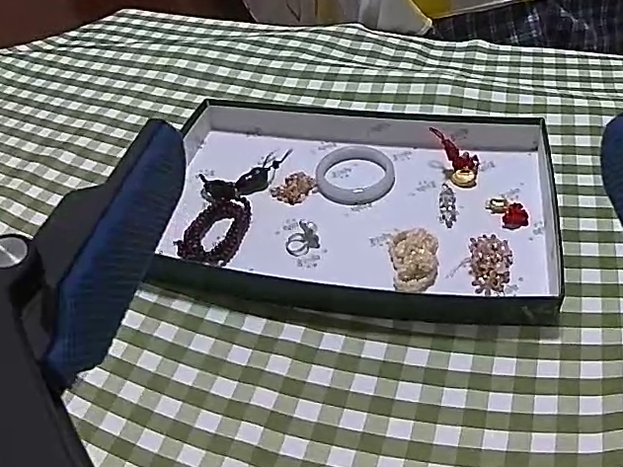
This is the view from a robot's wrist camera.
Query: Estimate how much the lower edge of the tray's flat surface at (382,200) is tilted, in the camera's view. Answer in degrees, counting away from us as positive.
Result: -46
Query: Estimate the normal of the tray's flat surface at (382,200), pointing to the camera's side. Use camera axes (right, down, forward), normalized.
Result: x=-0.10, y=-0.69, z=-0.72
